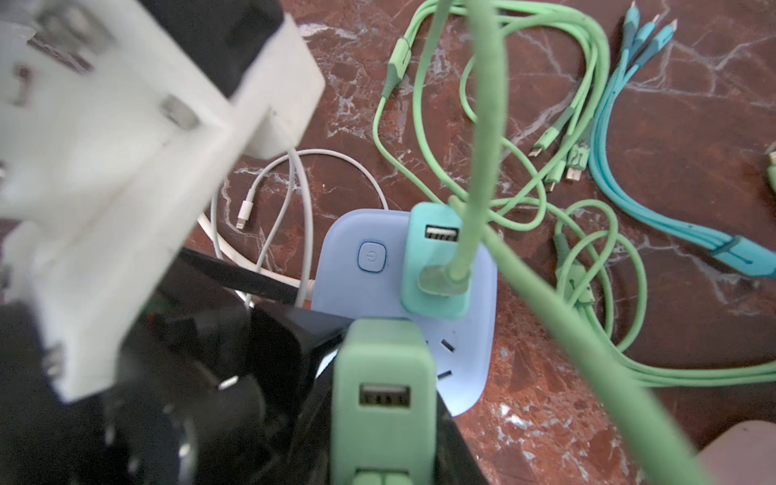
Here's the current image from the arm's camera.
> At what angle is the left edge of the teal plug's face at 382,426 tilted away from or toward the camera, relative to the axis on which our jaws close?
Away by 5 deg.
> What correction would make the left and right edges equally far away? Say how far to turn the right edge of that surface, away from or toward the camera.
Turn it away from the camera by 4 deg.
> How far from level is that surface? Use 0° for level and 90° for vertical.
7 deg.
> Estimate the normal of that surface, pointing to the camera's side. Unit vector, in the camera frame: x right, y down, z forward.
[-0.04, -0.05, -1.00]
